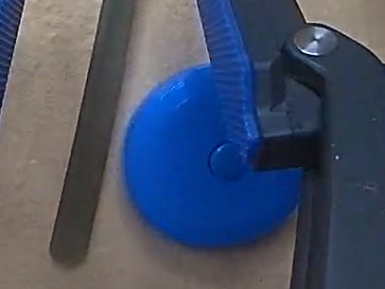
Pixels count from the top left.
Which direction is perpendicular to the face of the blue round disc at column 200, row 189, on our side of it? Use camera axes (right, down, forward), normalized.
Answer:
(0.20, 0.21, -0.96)
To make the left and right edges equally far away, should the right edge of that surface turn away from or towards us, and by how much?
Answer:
Turn it towards us by 13 deg
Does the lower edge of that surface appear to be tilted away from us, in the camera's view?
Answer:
Yes
